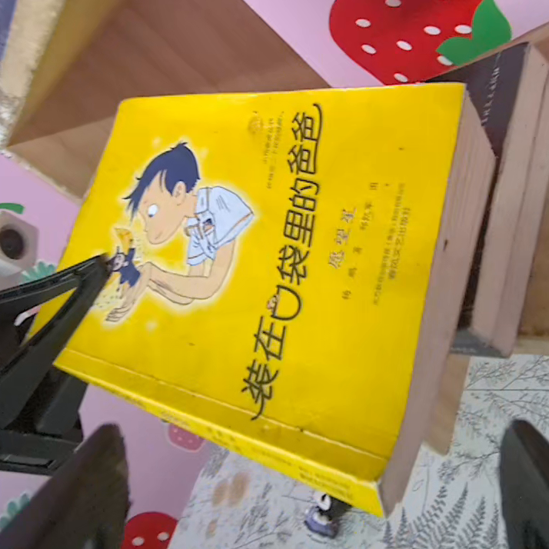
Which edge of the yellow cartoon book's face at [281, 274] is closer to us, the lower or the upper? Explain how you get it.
Normal (right, down, forward): x=-0.58, y=-0.24, z=-0.78
Result: Lower
